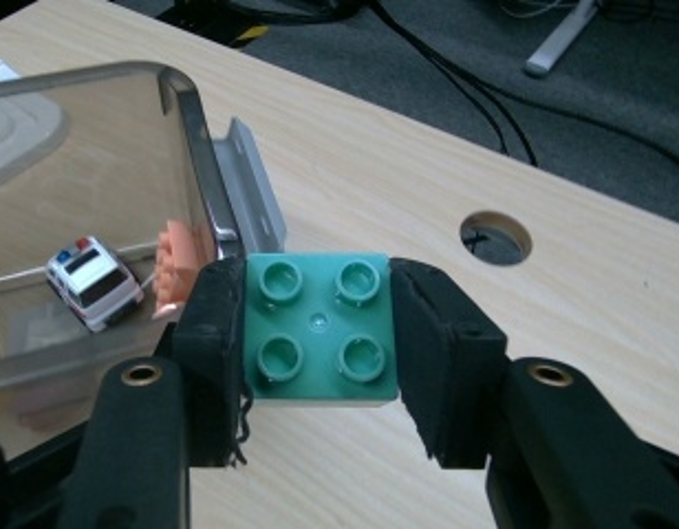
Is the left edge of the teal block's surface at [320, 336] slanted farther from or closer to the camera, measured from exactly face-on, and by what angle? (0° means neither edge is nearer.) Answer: 3° closer
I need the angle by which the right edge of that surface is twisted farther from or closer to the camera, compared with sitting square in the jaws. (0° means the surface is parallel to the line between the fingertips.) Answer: 2° closer
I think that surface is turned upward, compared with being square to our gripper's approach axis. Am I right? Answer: Yes
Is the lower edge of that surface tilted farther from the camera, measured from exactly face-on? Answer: No
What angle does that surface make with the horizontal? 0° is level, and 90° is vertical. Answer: 14°
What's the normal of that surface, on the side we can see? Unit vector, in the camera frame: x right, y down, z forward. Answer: (0.09, -0.36, -0.93)
